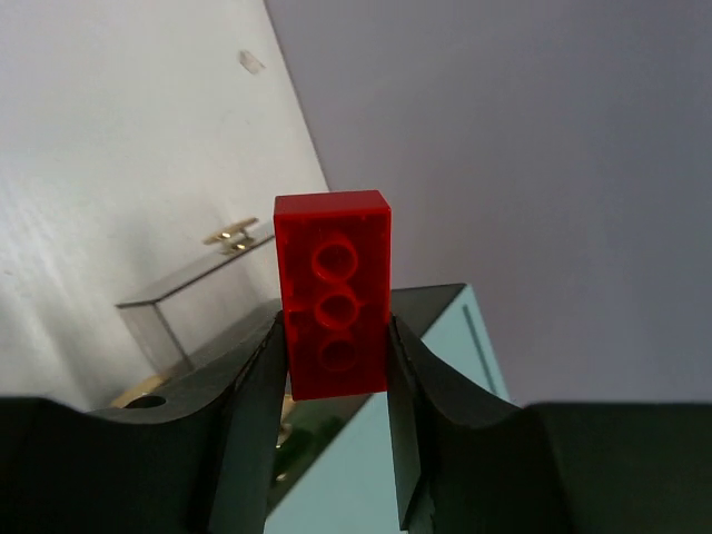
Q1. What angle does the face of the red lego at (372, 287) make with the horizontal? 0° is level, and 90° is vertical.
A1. 48 degrees

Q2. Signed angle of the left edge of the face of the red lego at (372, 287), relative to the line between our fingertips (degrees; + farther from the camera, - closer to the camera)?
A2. -6

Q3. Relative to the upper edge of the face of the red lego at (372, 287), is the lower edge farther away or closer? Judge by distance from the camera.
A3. farther away

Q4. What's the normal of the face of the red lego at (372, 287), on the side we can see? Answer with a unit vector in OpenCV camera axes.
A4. [0.11, 0.37, -0.92]

